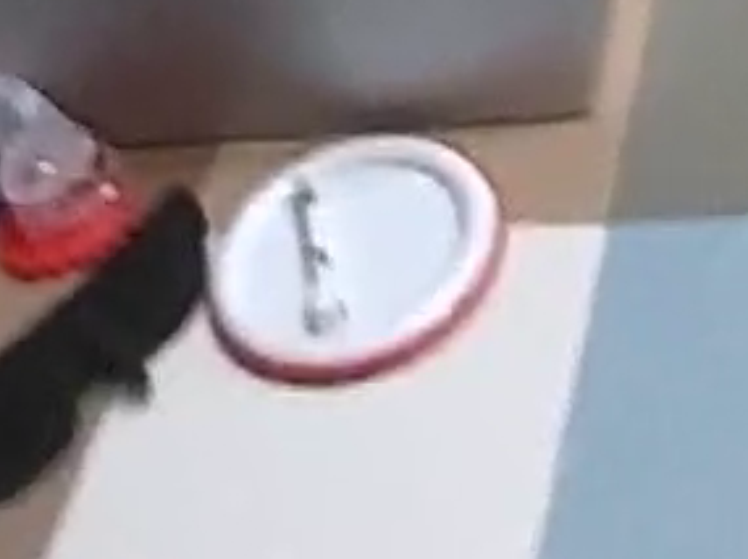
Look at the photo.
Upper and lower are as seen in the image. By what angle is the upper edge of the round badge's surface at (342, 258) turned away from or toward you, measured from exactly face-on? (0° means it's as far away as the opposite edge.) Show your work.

Normal (right, down, forward): x=-0.30, y=-0.63, z=-0.72
Result: Away from me by 42°.

